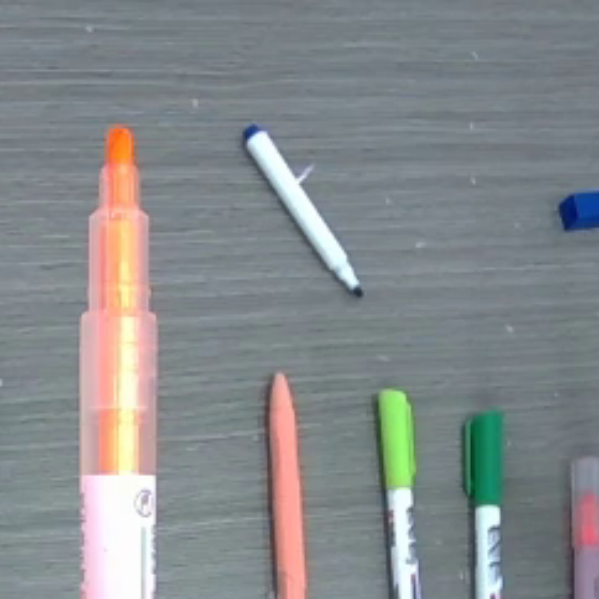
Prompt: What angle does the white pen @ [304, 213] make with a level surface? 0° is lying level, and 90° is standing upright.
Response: 1 deg

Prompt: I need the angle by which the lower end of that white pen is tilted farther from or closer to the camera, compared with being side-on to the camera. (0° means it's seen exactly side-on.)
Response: 14 deg closer

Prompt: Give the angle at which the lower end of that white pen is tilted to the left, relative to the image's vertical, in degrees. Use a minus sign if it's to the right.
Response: -34

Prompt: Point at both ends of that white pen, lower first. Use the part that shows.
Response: [360, 295] and [247, 128]

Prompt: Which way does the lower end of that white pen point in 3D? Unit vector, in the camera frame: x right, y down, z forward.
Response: x=0.56, y=0.81, z=-0.17

